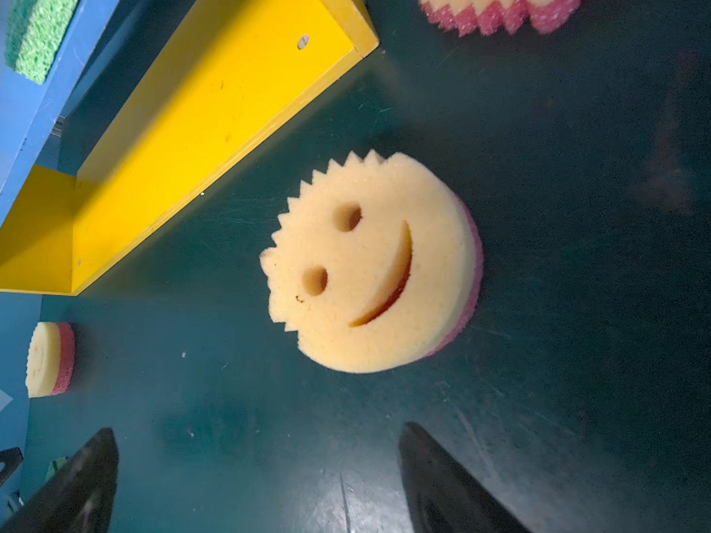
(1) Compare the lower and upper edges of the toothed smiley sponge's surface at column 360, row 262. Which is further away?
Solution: upper
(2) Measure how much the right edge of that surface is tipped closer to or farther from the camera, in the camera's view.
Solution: closer by 26°
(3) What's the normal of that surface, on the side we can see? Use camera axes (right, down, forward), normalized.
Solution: x=-0.44, y=-0.13, z=-0.89
